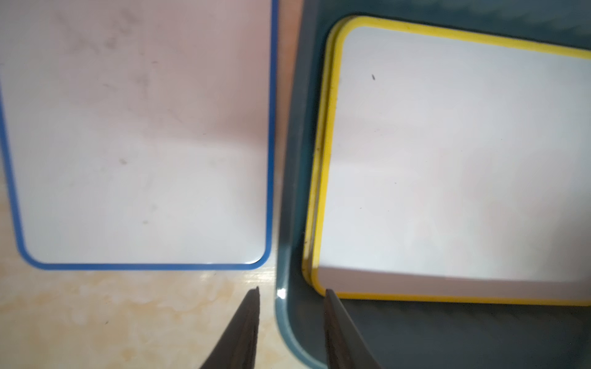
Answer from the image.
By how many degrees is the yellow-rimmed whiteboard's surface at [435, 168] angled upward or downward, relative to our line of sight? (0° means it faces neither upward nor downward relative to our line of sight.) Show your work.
Normal (right, down, forward): [0.08, 0.20, -0.98]
Result: 10 deg down
